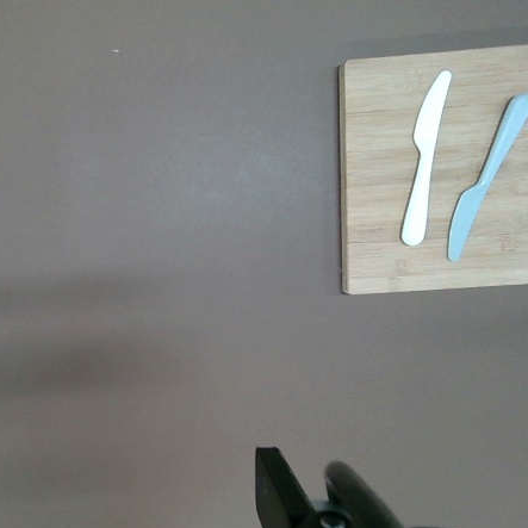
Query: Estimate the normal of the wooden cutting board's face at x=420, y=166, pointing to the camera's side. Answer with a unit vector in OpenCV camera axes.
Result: [0.23, 0.09, -0.97]
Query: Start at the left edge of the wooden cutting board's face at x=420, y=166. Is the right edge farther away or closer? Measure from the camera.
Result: farther away
